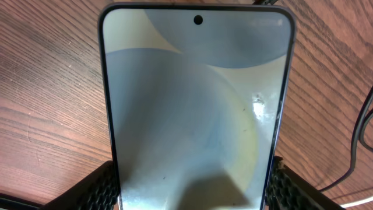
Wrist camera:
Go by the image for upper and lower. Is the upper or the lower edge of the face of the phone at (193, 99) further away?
lower

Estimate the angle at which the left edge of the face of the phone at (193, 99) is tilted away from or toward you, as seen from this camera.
toward by 3 degrees

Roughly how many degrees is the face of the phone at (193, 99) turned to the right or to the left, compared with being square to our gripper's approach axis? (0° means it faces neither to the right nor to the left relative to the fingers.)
right by 1 degree

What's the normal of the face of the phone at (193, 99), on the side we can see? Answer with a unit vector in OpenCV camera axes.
x=0.02, y=0.38, z=-0.92

